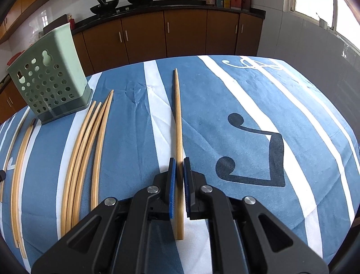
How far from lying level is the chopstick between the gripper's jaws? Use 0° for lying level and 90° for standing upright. 1°
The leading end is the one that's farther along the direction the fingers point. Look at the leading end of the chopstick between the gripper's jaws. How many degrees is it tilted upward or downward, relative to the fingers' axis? 36° up
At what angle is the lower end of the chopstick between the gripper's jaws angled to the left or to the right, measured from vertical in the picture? 1° right
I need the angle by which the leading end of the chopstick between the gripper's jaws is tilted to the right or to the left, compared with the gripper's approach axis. 2° left
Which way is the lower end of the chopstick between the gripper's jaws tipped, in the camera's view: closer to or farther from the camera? closer
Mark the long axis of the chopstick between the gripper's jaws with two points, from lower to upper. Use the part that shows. <180, 239> and <177, 68>
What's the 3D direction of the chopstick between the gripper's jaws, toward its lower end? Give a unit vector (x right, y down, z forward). x=0.02, y=0.82, z=-0.58
